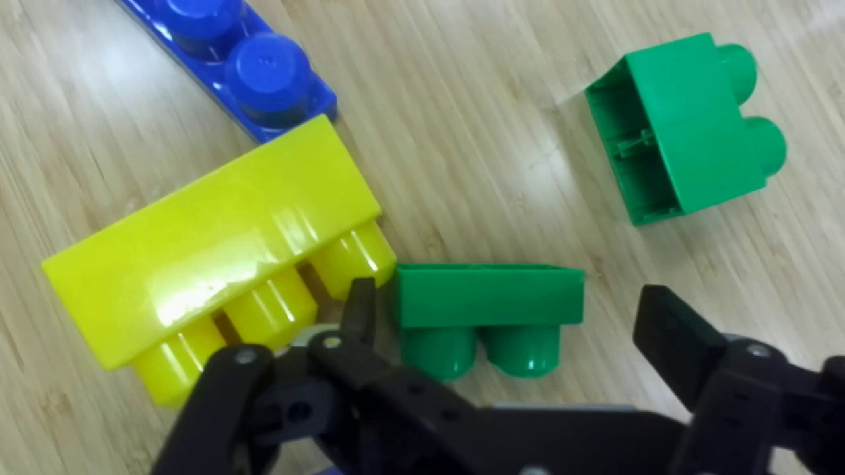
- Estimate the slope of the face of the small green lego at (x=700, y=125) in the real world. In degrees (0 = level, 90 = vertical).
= 2°
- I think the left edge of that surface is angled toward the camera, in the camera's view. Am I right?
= Yes
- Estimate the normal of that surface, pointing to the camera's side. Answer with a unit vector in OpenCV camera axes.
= x=0.15, y=-0.08, z=-0.99
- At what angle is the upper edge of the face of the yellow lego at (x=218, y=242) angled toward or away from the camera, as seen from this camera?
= Away by 3°
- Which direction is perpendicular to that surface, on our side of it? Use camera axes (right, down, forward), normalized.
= x=0.20, y=-0.06, z=-0.98
